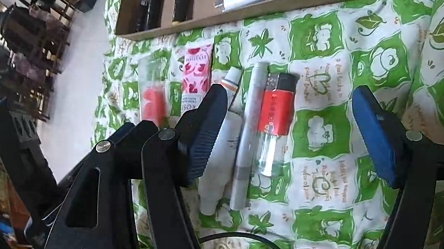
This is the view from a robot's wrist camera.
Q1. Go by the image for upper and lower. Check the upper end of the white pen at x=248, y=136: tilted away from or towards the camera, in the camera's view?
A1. towards

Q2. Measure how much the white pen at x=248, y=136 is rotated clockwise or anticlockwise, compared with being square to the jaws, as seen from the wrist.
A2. clockwise by 11°

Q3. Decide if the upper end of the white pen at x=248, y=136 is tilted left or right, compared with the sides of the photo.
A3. right

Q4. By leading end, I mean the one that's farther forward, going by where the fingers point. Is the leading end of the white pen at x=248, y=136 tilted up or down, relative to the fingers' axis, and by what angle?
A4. up by 55°

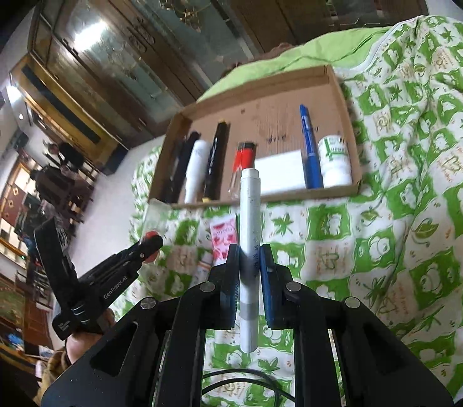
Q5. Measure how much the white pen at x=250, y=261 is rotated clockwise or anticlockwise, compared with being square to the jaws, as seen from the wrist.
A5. 0°

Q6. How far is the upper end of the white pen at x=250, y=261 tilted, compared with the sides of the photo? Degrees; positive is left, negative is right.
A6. 0

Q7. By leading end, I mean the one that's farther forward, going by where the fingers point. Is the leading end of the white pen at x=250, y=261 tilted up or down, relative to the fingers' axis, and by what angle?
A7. up by 68°

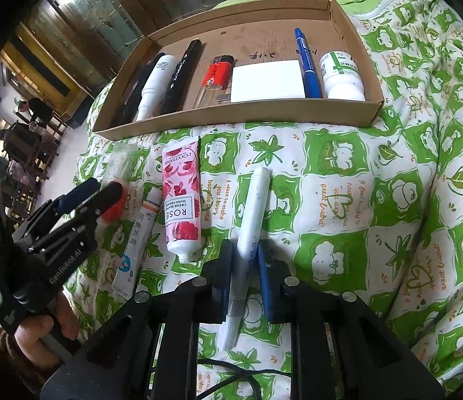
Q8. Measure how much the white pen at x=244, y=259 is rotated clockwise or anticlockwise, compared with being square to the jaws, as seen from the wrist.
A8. clockwise by 11°

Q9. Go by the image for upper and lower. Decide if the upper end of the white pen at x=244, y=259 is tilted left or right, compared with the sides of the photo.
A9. right

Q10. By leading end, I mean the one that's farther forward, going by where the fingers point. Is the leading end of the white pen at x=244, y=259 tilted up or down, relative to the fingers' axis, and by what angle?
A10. up by 64°

